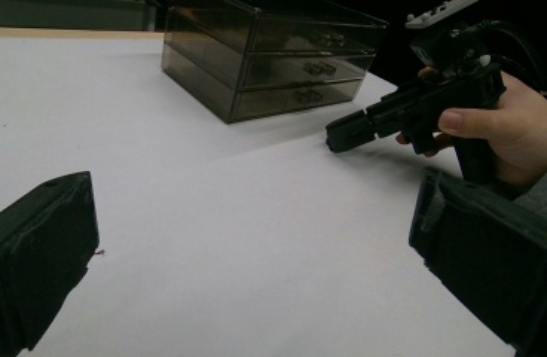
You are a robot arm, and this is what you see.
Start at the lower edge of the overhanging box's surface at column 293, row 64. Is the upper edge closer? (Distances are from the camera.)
yes
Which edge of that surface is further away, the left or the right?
right
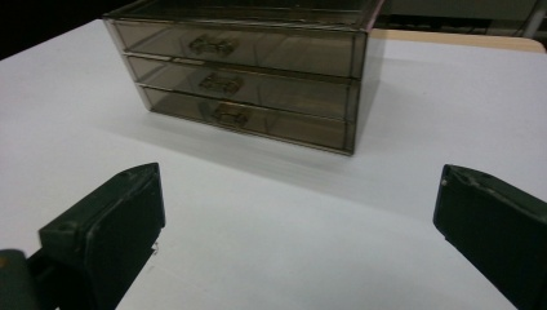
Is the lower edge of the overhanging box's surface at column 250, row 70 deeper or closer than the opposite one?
deeper
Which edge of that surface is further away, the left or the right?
left
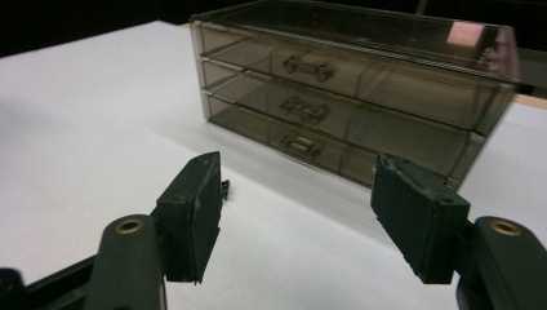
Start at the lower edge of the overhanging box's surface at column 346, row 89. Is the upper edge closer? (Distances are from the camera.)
yes
